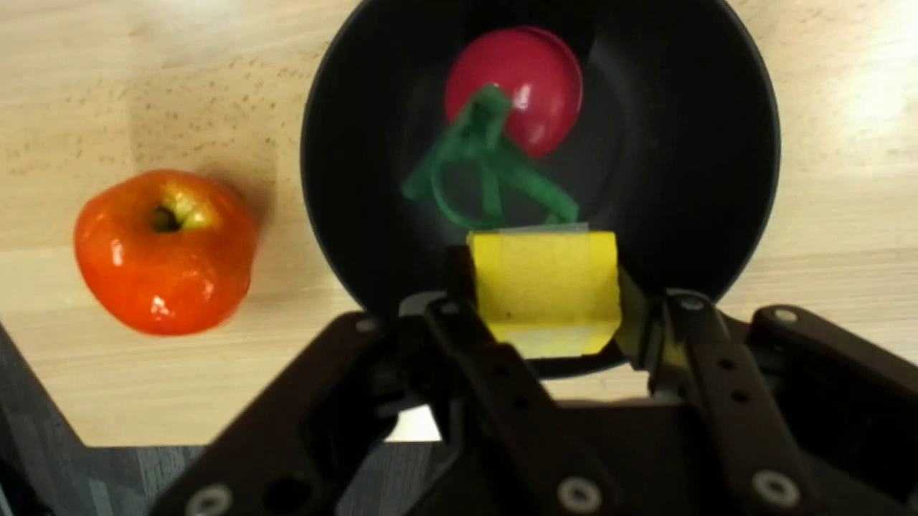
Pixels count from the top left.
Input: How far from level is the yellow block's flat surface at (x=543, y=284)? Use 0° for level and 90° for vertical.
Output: 43°
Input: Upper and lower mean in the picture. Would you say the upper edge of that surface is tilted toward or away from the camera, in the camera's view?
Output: away
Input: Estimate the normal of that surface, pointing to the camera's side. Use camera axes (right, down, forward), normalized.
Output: (0.06, -0.26, -0.96)
